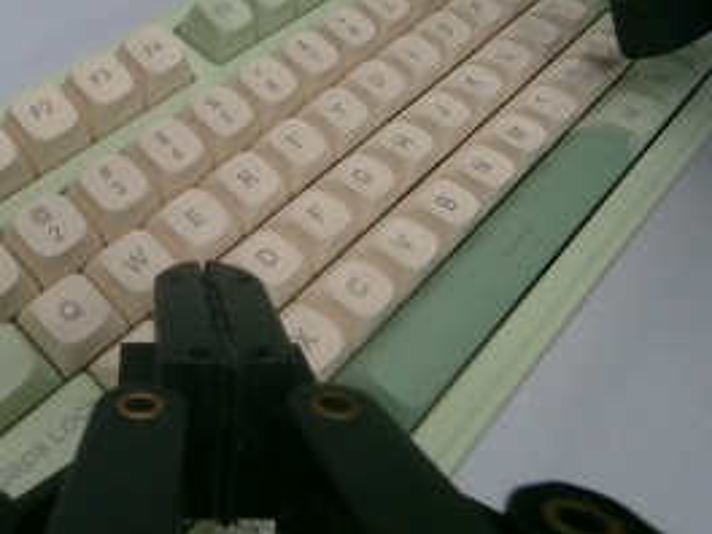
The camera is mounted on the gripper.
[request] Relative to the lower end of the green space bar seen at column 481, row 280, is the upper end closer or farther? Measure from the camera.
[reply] Farther
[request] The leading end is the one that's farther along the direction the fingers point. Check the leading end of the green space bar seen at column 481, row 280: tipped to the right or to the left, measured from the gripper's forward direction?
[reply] Right
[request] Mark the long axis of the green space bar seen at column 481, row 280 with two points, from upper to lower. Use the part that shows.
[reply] column 616, row 125 and column 368, row 410
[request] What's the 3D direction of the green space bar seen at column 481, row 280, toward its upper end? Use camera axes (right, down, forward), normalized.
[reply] (0.55, -0.56, 0.62)
